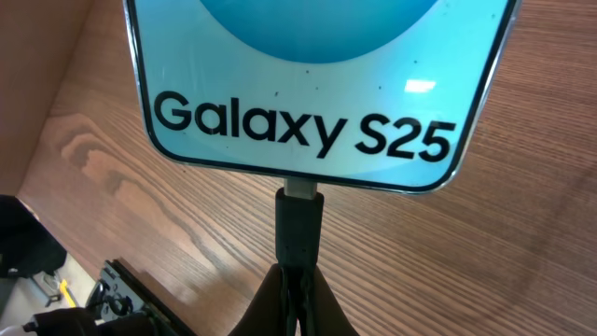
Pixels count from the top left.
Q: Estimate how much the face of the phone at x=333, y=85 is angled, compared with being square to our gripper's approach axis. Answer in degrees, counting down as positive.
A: 0
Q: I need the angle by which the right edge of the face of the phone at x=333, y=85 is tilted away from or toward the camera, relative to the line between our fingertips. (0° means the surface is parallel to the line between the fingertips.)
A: Toward by 6 degrees.
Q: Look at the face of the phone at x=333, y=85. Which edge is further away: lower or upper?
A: Lower.
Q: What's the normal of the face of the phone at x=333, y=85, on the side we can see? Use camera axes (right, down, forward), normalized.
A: x=-0.11, y=0.42, z=-0.90
